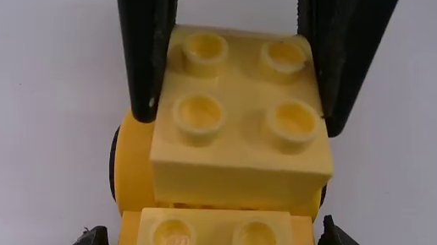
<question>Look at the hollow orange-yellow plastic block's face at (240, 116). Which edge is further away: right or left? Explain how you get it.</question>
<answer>Normal (right, down, forward): (0.08, -0.49, -0.87)
Result: right</answer>
